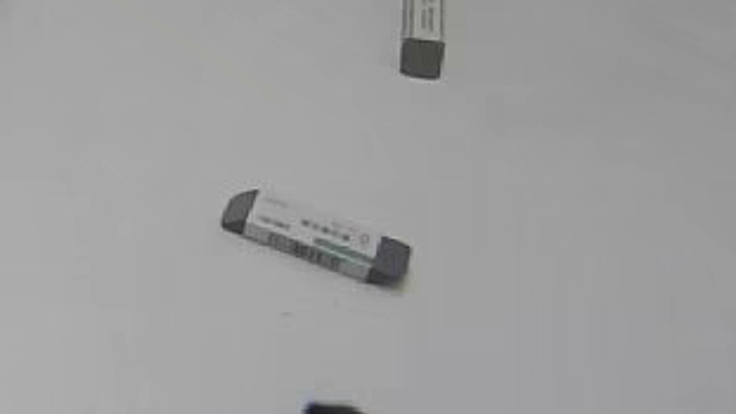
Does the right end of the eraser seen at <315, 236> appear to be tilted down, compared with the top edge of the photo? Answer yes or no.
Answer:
yes
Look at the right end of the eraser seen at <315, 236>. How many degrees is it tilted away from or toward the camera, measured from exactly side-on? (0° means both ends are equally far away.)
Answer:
toward by 5°
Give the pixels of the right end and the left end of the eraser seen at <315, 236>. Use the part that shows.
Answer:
<406, 272> and <228, 202>
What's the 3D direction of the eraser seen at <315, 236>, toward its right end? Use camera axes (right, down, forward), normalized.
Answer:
(0.93, 0.37, -0.05)
